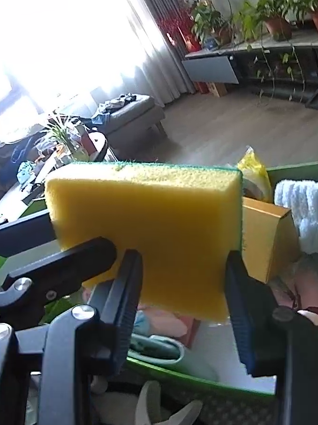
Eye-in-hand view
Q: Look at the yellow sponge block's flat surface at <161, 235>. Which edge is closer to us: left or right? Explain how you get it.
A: Normal (right, down, forward): (-0.40, 0.39, -0.83)
Result: Right
